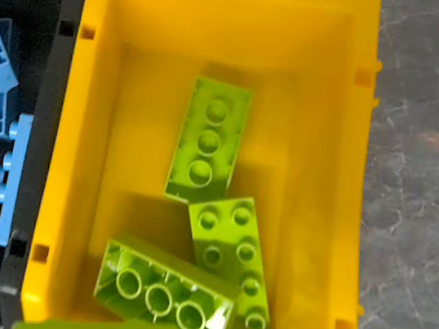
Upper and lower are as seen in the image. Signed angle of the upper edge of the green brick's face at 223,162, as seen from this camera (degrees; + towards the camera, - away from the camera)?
-7
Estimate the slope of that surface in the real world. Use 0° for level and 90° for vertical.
1 deg
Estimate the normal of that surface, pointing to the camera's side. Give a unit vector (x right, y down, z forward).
x=0.08, y=-0.12, z=-0.99
